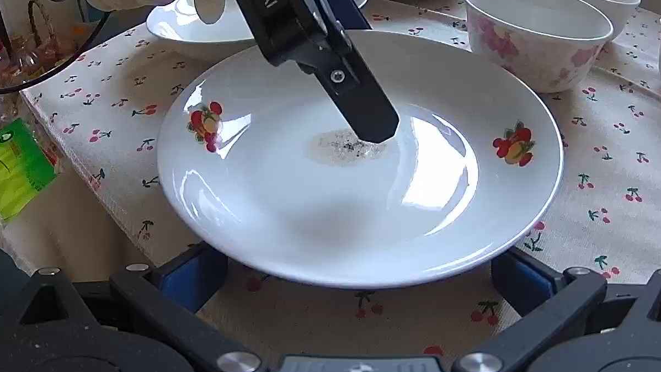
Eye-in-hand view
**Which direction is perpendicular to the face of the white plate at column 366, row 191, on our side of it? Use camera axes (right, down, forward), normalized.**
x=-0.06, y=-0.67, z=-0.74

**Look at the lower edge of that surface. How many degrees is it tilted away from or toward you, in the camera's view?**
toward by 42 degrees

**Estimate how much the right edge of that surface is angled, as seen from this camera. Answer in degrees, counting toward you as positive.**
0

